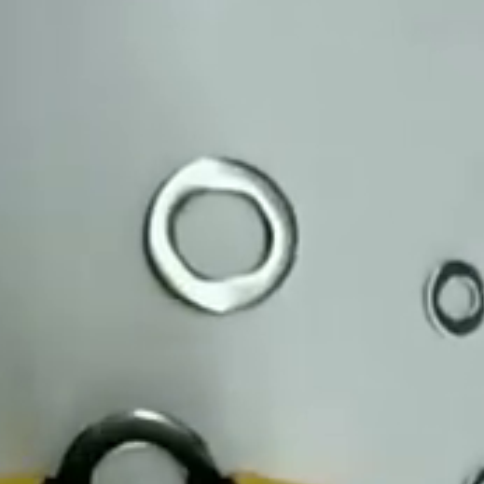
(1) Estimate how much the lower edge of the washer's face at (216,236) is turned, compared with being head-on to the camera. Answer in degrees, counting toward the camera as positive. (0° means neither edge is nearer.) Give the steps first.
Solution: Normal (right, down, forward): x=0.20, y=-0.21, z=-0.96
Result: 13
